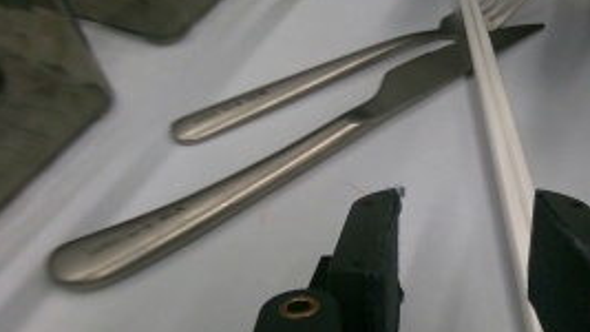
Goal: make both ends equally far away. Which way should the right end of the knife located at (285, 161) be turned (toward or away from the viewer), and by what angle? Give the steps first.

Ends: right (469, 51); left (65, 293)
Axis, left to right (right, down, forward): [0.79, -0.50, 0.35]
Result: Turn it 24 deg toward the viewer

